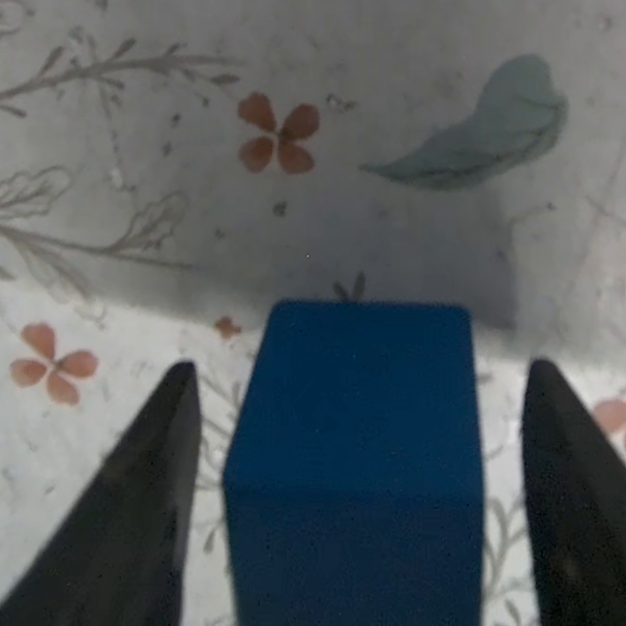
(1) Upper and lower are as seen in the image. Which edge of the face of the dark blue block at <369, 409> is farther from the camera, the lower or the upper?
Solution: The upper edge.
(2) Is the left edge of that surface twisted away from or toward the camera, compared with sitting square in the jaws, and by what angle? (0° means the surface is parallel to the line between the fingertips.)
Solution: Away from the camera by 3 degrees.
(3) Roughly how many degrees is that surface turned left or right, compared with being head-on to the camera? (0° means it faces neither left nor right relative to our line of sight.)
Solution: Left by 3 degrees.
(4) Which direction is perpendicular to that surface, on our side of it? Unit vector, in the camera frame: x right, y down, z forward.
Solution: [-0.08, -0.77, -0.63]
